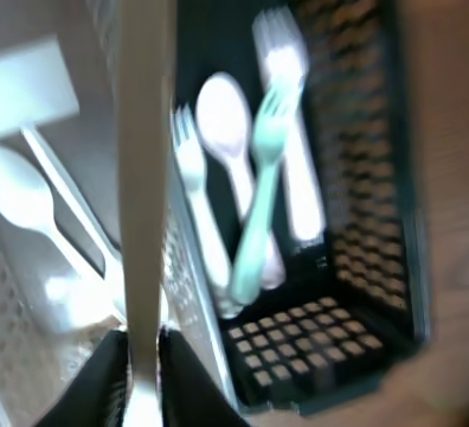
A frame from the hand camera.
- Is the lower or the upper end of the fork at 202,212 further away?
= The lower end
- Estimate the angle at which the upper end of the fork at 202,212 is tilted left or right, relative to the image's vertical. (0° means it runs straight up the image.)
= 14° left
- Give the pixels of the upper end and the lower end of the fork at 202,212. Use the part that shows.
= 176,108 and 228,317
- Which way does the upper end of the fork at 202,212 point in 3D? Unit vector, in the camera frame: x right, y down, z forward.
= x=-0.21, y=-0.94, z=-0.27
